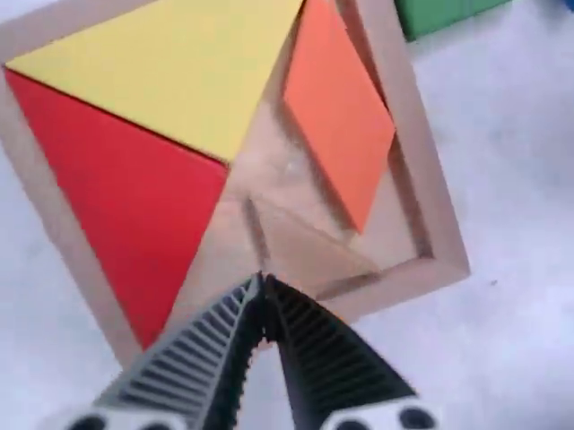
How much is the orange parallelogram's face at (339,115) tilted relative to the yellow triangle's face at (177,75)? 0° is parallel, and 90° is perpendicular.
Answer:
2 degrees
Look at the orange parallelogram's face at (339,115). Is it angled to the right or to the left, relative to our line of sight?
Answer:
to the right
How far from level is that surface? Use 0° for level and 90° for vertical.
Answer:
2 degrees
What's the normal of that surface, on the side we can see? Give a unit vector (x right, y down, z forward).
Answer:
[0.09, 0.25, -0.96]
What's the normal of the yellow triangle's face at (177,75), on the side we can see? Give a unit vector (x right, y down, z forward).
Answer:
[0.06, 0.25, -0.97]
